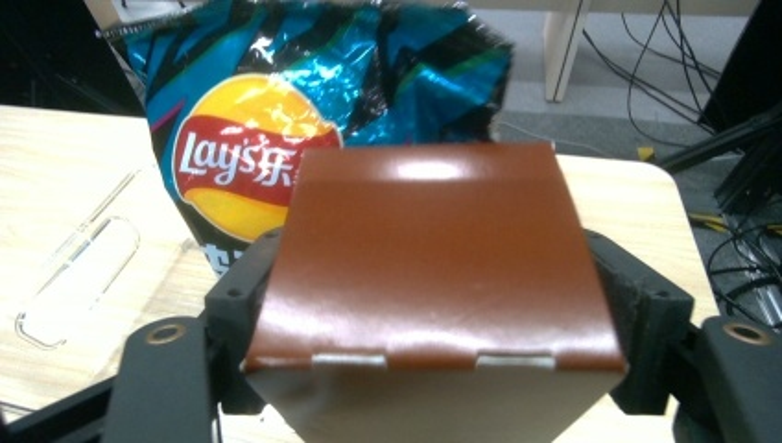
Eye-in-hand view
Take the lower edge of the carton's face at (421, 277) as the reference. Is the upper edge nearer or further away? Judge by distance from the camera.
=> further away
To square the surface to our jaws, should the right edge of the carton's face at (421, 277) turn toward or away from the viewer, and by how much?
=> turn it 3 deg away from the viewer
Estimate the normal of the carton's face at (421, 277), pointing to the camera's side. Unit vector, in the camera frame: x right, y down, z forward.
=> [-0.04, -0.61, -0.79]
